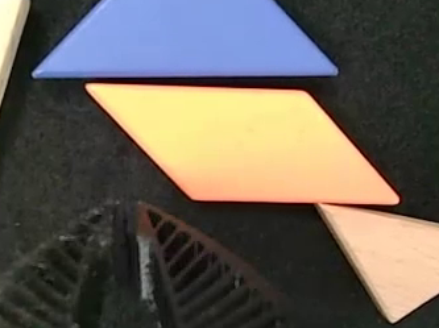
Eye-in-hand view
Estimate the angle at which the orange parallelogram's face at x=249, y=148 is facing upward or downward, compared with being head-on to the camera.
10 degrees down

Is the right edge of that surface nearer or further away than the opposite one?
Further away

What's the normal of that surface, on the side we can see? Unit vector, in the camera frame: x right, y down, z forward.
[0.13, 0.20, -0.97]

